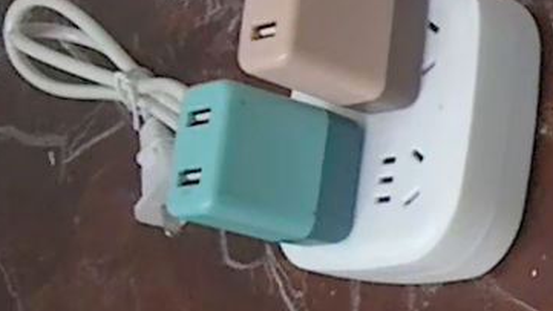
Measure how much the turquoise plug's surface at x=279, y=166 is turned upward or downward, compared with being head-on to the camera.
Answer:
up by 5°
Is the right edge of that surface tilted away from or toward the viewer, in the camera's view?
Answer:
away
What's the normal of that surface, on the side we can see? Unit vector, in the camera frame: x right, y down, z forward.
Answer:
(0.51, -0.08, -0.86)
